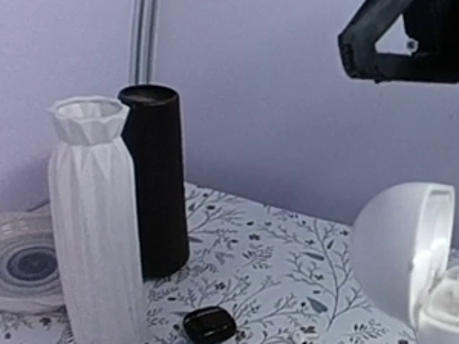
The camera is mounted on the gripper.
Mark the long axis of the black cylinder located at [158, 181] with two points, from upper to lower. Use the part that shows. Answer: [153, 85] and [171, 276]
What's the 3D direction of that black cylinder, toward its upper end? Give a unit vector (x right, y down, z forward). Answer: [-0.03, -0.92, -0.39]
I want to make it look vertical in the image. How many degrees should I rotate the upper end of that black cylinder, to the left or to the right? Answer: Turn it 5° right.
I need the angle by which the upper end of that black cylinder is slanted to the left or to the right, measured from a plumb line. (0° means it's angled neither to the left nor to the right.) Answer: 4° left.
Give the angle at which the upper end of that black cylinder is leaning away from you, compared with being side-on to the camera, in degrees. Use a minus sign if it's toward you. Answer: -24
